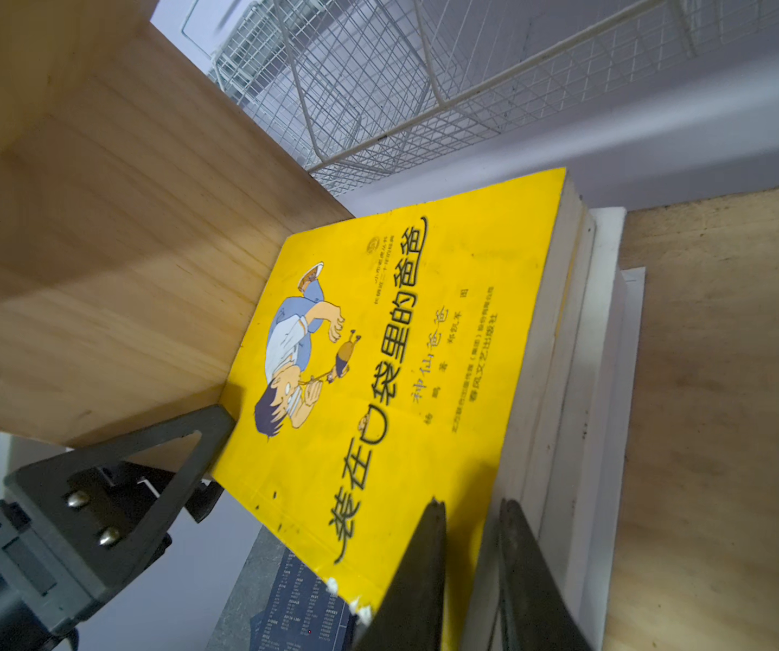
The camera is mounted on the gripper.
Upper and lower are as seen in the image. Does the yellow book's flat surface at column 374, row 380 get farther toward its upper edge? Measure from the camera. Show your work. Normal (right, down, forward): [-0.73, -0.38, -0.57]
Result: yes
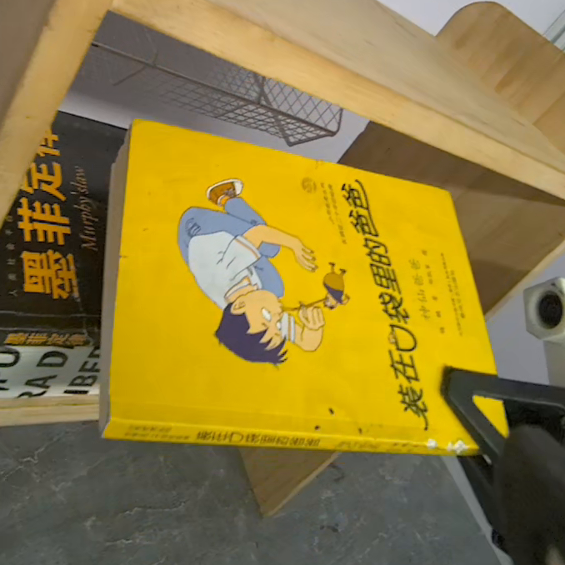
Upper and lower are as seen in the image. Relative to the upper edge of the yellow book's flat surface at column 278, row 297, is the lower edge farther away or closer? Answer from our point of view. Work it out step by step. Normal (right, down, forward): [0.48, -0.36, -0.80]
Result: closer
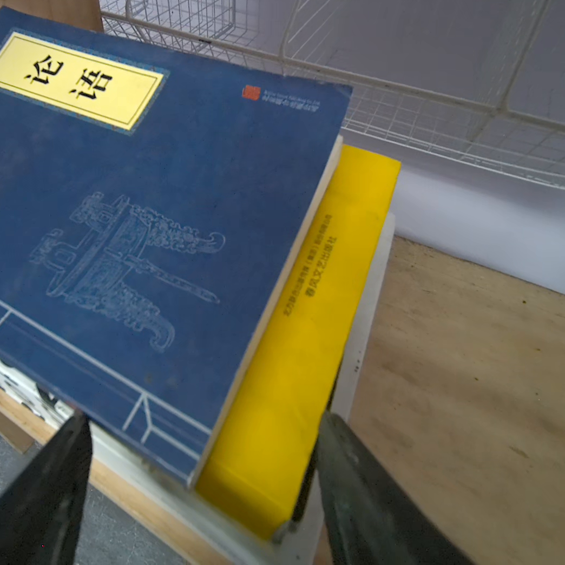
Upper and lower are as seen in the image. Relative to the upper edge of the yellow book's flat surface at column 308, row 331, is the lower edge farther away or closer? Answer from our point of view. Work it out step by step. Normal (right, down, forward): [0.14, -0.51, -0.85]
Result: closer
